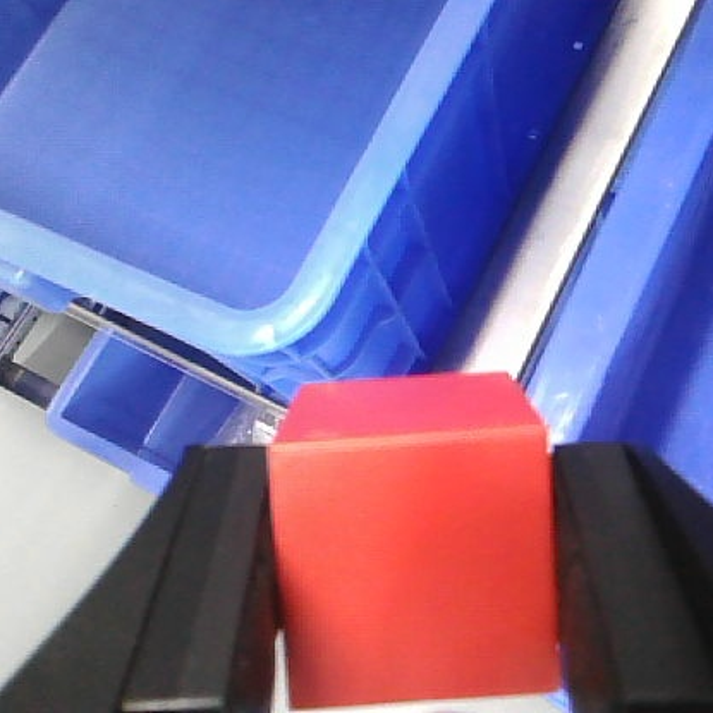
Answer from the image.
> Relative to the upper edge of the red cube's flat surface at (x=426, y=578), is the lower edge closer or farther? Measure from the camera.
farther
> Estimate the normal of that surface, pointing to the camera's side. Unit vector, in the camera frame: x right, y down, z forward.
[-0.03, 0.39, -0.92]
